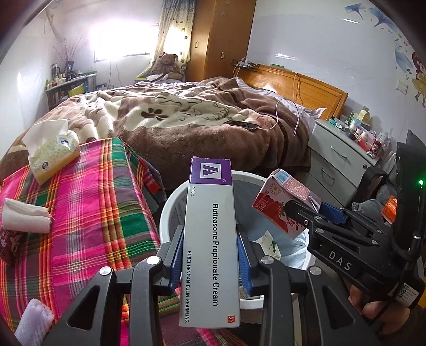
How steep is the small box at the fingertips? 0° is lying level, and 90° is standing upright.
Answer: 11 deg
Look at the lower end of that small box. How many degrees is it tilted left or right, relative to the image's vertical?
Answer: 0 deg
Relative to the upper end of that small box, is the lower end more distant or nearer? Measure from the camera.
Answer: nearer
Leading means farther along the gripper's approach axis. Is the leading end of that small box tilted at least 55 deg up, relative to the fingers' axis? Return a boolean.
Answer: false
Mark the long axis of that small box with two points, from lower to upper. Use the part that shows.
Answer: column 210, row 328 and column 209, row 157
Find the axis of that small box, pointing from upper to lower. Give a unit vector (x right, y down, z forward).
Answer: x=0.02, y=0.74, z=-0.67
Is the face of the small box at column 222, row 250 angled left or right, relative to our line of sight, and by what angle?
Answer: 9 deg right
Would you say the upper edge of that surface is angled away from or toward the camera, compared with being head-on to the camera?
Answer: away from the camera
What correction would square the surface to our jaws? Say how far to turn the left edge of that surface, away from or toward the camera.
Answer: turn it 4 deg away from the camera
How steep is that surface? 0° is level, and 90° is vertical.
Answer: 11 deg
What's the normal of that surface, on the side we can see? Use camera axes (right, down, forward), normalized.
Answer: x=0.10, y=-0.67, z=-0.74
